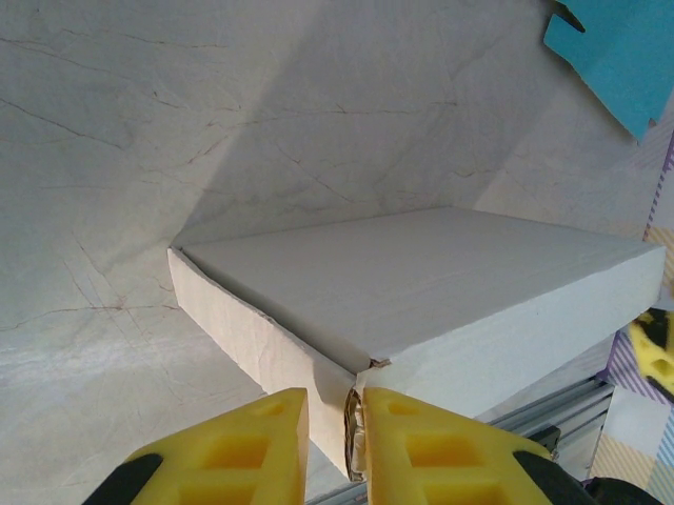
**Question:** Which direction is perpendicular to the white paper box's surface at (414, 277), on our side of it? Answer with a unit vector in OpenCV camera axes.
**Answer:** (0.00, -0.96, -0.29)

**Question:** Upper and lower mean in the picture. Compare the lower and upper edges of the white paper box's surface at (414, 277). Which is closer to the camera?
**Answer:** the lower edge

